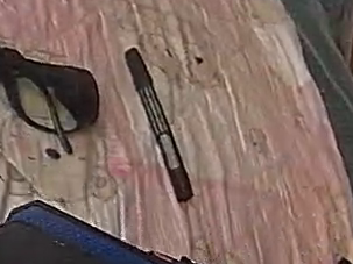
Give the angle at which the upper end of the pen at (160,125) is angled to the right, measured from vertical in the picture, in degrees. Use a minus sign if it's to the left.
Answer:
-21
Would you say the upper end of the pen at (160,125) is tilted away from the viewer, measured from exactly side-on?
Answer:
yes
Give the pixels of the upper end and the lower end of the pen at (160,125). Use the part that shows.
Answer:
(128,48) and (187,203)
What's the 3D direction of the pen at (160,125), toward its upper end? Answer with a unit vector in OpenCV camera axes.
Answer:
(-0.39, -0.85, 0.36)
